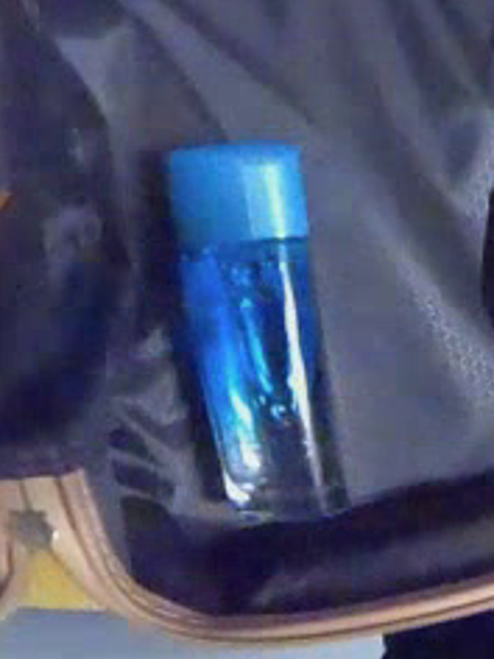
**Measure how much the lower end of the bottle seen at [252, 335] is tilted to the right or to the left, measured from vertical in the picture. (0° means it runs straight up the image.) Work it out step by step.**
Ends: lower [284, 519]; upper [224, 143]
Result: 9 deg to the right

